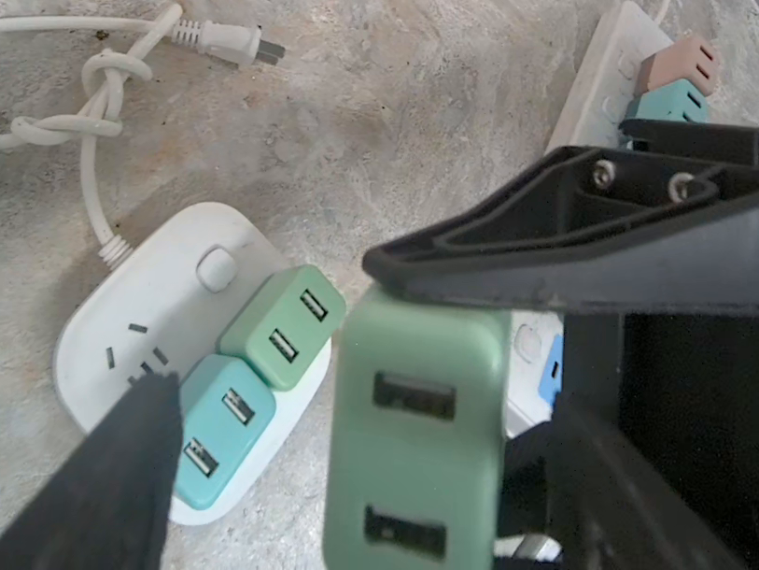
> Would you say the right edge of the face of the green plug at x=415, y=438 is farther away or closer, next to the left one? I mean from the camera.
Closer.
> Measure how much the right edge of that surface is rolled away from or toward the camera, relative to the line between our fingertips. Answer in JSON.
{"direction": "toward", "degrees": 14}
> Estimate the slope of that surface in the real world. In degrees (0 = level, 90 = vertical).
43°.
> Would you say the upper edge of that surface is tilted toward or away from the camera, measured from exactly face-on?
Toward.
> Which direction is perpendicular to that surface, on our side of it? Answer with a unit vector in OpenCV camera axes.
[-0.20, 0.21, -0.96]
